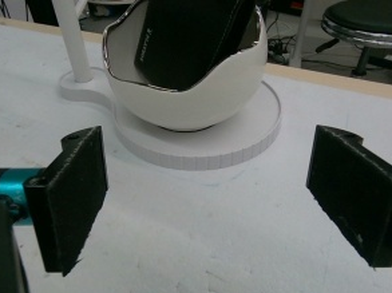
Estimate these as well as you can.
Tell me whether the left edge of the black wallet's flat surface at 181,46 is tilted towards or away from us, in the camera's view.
away from us
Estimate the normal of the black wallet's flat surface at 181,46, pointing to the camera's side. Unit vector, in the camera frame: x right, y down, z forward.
[-0.73, 0.11, -0.67]
